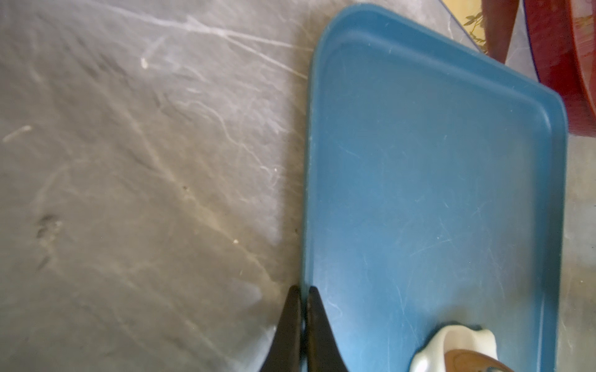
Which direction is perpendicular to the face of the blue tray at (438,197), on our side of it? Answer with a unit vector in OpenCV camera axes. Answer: x=0.38, y=0.03, z=-0.93
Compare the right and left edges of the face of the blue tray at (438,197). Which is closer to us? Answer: left
